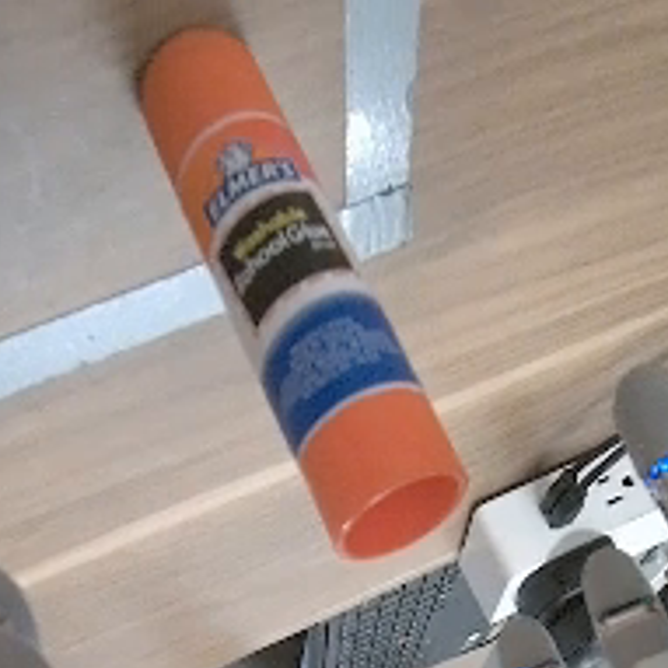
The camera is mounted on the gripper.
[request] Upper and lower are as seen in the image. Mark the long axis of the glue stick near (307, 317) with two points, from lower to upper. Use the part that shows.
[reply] (419, 538) and (167, 40)
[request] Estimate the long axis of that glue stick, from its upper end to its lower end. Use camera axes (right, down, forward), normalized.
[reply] (0.42, 0.72, -0.55)
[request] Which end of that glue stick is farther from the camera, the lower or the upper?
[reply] the upper end
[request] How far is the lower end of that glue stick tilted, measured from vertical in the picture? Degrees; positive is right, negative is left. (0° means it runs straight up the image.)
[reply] 27
